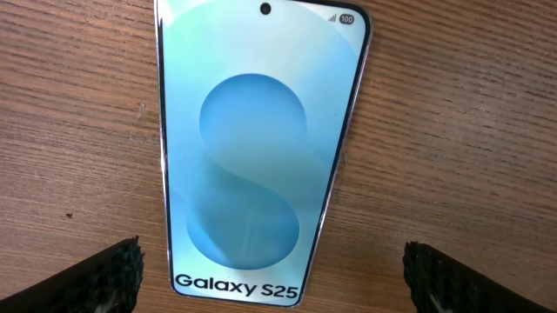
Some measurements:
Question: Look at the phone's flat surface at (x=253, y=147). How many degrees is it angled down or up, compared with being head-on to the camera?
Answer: 24 degrees down

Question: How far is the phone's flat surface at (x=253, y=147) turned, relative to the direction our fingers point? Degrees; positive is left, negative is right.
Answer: 0

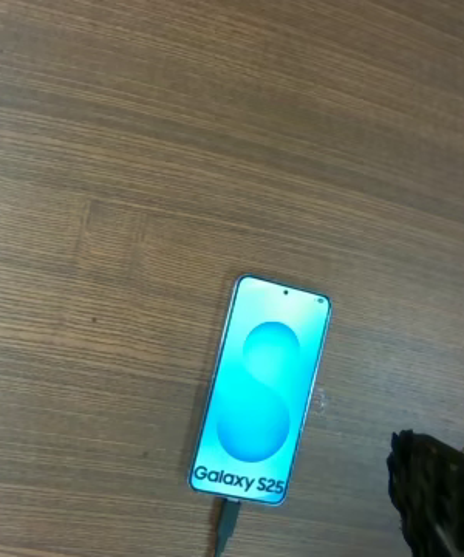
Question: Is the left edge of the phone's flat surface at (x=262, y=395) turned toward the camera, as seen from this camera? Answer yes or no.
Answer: yes

